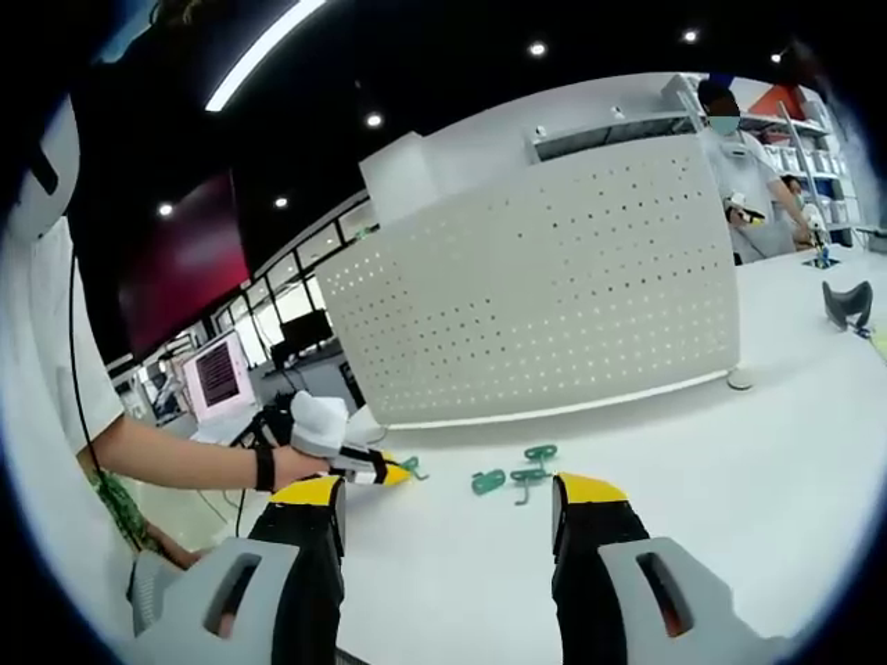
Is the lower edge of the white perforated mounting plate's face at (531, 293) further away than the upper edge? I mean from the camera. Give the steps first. Normal (right, down, forward): [-0.38, 0.31, -0.87]
Result: Yes.
